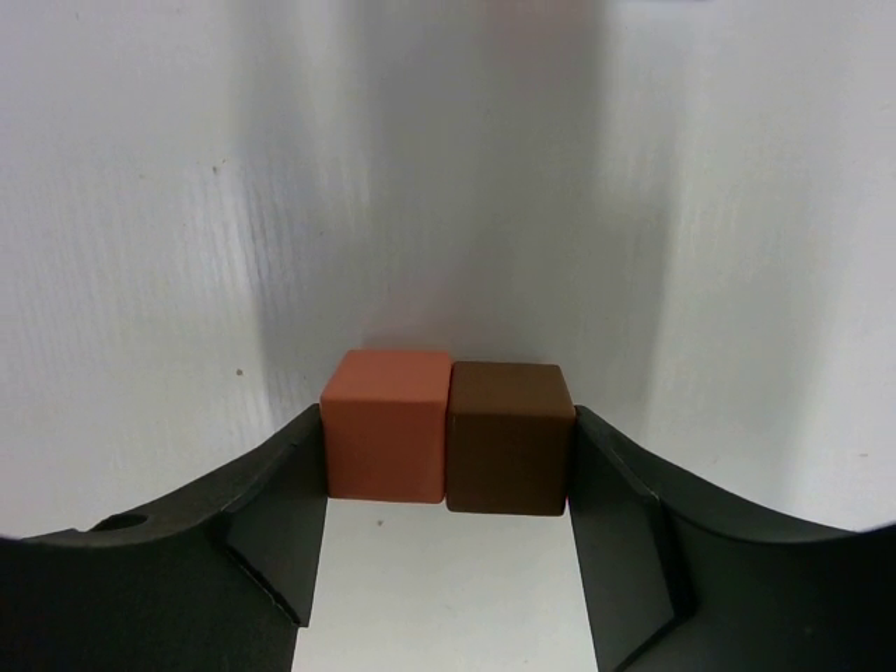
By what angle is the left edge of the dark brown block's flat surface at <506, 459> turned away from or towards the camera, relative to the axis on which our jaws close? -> 3° away from the camera
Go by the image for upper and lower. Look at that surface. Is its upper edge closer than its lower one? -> yes
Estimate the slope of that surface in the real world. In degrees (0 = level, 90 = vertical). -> 0°
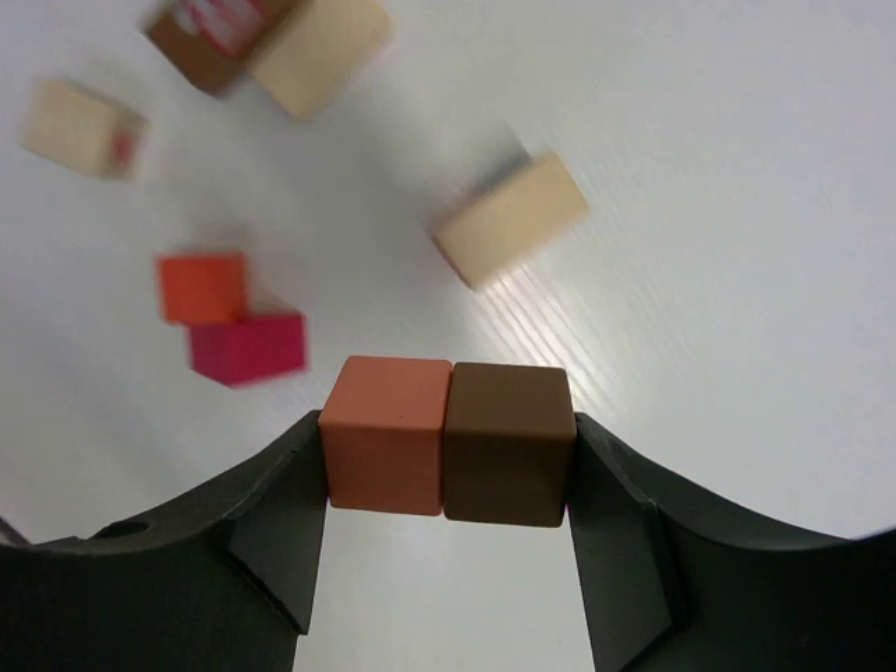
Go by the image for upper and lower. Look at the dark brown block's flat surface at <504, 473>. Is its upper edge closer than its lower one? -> yes
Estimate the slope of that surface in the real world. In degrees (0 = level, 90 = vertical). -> 21°
